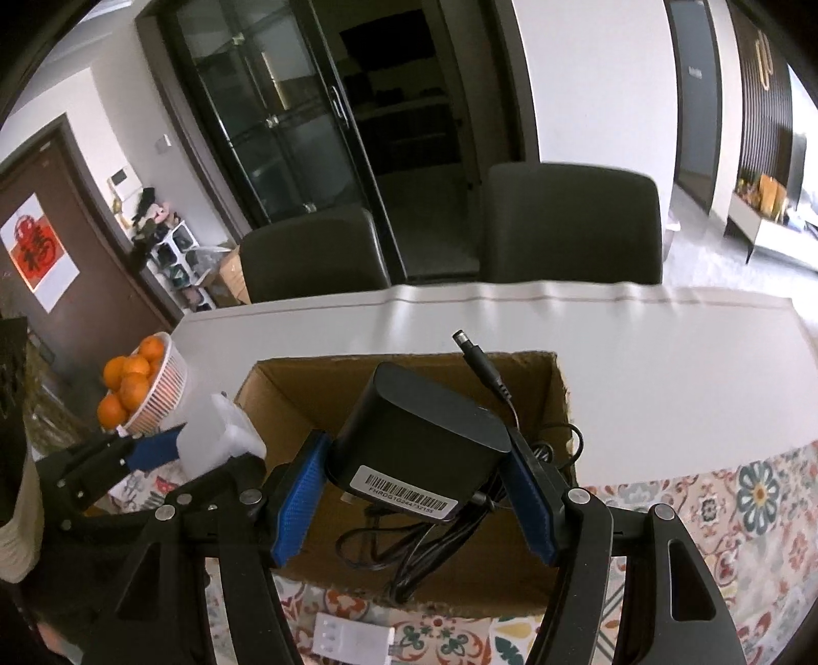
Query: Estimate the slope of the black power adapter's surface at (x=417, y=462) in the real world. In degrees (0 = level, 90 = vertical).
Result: 55 deg
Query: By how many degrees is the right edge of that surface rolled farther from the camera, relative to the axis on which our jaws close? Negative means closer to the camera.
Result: 0
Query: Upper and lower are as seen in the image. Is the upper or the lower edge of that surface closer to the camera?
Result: Upper
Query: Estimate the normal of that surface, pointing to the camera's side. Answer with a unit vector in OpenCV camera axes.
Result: (-0.01, 0.18, -0.98)
